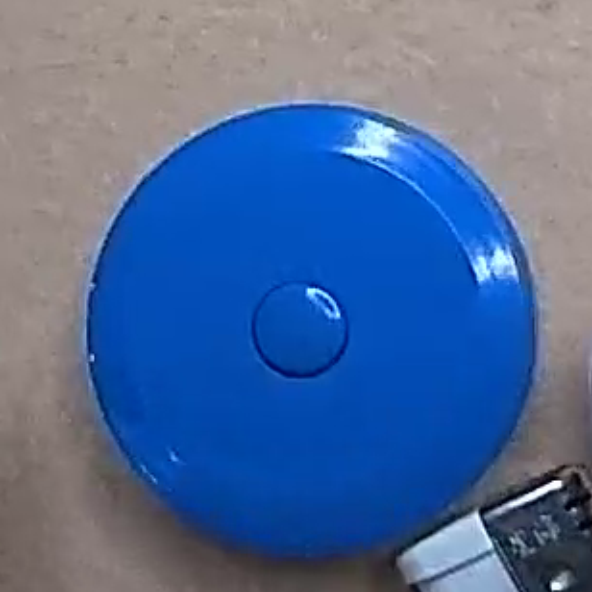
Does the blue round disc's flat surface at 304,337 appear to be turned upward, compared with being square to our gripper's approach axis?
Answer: Yes
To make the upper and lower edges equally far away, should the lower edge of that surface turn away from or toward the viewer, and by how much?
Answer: Turn it toward the viewer by 2 degrees
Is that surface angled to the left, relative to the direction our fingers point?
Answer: Yes
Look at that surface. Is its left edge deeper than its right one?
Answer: Yes
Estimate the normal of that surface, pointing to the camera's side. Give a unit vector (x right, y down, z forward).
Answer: x=-0.19, y=-0.01, z=-0.98
